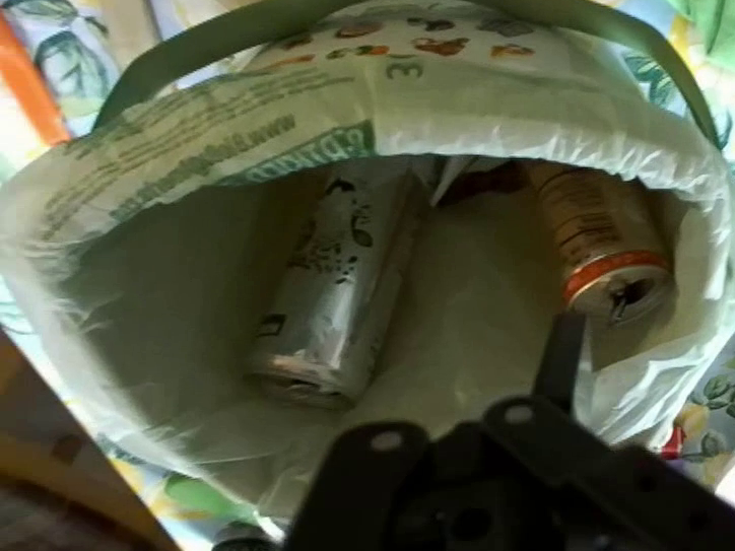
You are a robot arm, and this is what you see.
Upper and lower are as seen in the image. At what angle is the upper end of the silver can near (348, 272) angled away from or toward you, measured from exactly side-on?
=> away by 16 degrees
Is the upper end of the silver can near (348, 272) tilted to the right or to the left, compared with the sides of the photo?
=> right
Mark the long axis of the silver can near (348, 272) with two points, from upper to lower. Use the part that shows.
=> (396, 146) and (296, 406)
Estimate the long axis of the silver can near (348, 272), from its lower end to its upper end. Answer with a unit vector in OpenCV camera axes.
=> x=0.31, y=-0.91, z=0.28
